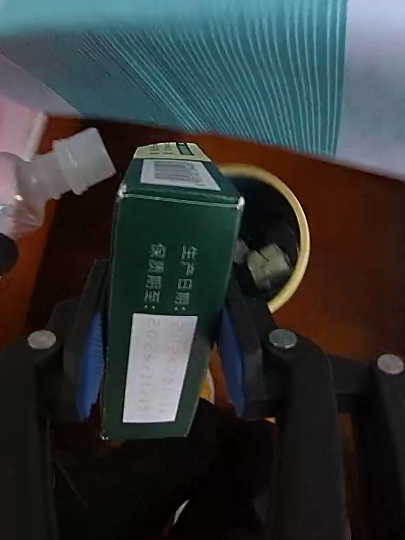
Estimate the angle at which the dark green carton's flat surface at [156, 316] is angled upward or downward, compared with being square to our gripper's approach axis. 2° upward.
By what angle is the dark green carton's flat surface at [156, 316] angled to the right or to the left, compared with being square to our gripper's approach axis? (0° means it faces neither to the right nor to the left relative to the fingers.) 3° to the right.
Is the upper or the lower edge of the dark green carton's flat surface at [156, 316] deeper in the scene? The lower edge.
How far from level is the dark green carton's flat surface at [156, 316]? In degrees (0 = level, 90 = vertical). 40°.
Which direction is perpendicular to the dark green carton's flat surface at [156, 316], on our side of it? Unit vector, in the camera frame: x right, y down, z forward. x=0.16, y=0.46, z=-0.87
